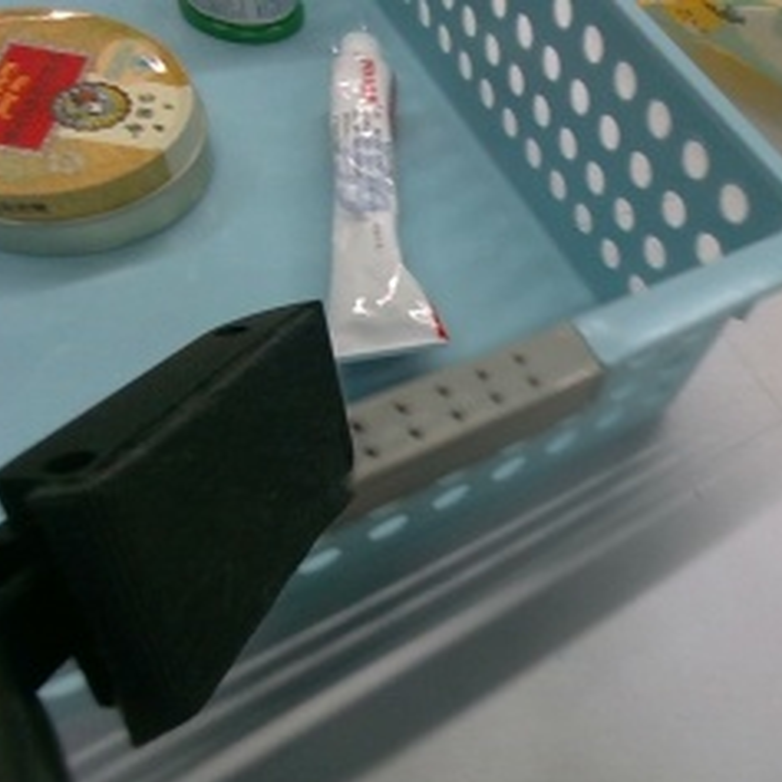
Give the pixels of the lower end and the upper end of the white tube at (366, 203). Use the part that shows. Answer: (378, 357) and (353, 33)
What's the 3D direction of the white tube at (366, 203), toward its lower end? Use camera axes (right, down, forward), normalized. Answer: (0.07, 0.87, -0.48)
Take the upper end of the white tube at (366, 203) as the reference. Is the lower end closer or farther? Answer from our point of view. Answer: Closer
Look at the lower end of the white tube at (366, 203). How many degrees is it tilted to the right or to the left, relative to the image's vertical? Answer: To the right by 4°
